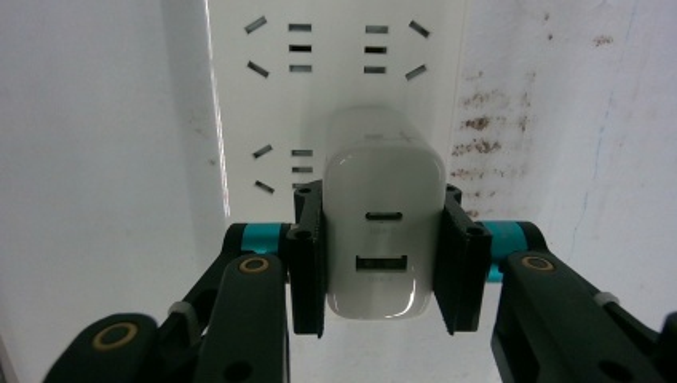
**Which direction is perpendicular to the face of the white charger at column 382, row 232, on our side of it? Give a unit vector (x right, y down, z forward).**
(0.03, 0.33, -0.94)

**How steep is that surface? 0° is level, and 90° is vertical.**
1 degree

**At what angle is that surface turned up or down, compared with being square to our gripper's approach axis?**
down by 2 degrees

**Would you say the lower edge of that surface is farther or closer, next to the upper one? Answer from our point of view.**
farther

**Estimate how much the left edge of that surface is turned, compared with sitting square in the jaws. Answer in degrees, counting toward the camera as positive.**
1

